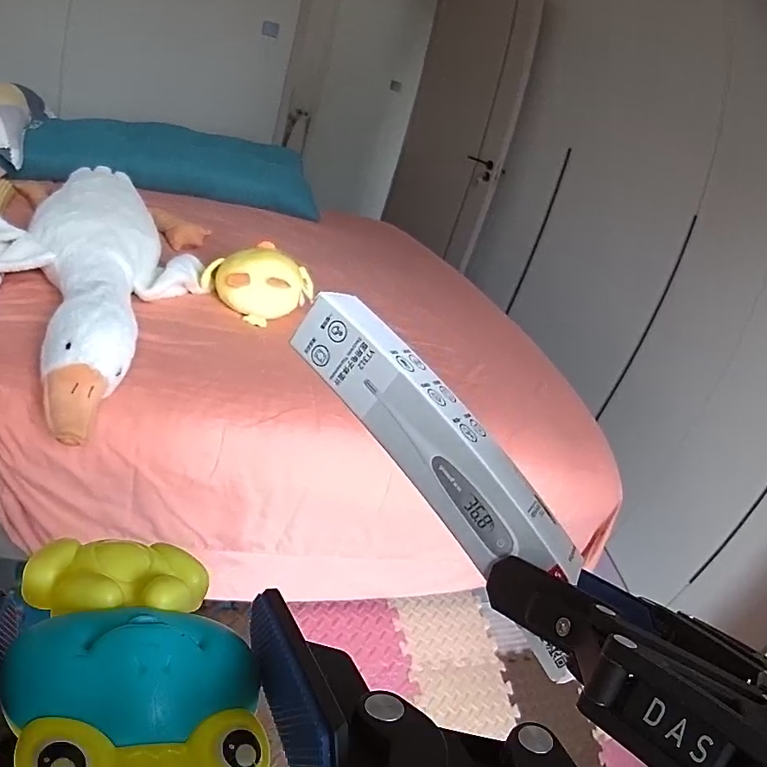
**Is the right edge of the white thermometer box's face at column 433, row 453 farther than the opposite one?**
no

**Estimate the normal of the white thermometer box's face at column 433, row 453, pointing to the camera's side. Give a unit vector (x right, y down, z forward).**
x=-0.44, y=0.10, z=-0.89

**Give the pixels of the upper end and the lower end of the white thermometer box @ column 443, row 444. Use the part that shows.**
column 308, row 306 and column 559, row 595

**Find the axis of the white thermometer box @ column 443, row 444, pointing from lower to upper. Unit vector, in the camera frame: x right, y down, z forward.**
x=-0.68, y=-0.68, z=0.26

